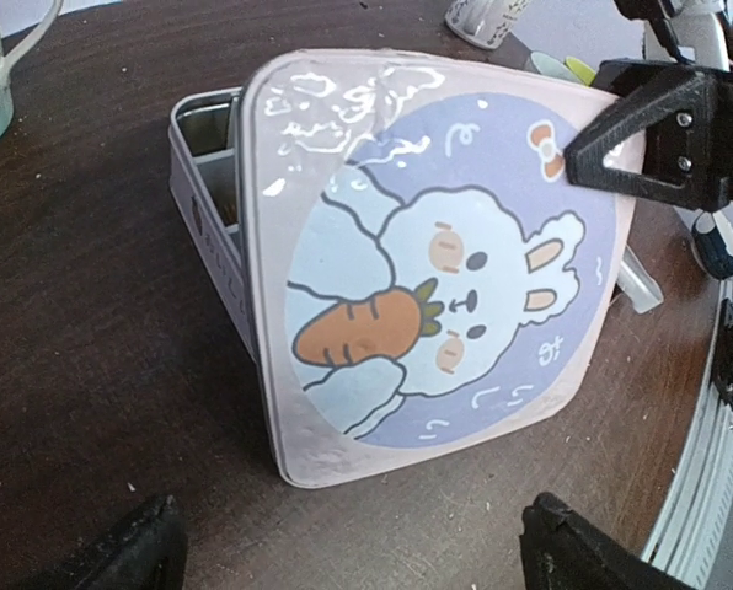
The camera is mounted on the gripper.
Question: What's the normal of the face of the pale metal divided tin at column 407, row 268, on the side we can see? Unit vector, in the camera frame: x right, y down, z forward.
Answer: x=0.33, y=0.40, z=-0.85

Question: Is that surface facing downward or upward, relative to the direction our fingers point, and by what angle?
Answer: Downward by 2°.

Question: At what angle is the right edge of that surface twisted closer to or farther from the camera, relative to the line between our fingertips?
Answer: Farther from the camera by 18°.

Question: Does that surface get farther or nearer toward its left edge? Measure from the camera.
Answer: Nearer.

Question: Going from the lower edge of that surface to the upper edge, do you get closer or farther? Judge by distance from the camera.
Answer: Closer.

